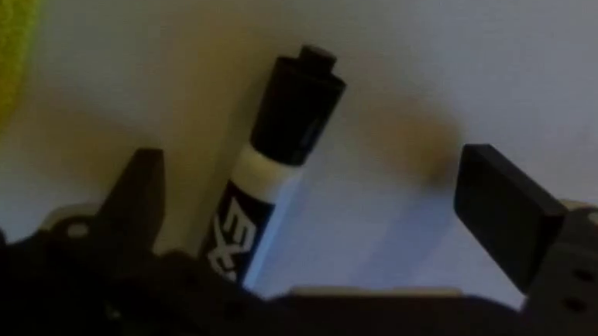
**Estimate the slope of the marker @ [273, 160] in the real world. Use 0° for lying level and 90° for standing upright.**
1°

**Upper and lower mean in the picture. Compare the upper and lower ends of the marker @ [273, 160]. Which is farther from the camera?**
lower

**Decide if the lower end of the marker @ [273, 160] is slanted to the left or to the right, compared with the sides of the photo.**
left

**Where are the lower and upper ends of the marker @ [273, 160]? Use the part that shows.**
[222, 275] and [322, 49]

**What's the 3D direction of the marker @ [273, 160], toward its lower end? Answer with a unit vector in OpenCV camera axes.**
x=-0.40, y=0.85, z=0.36

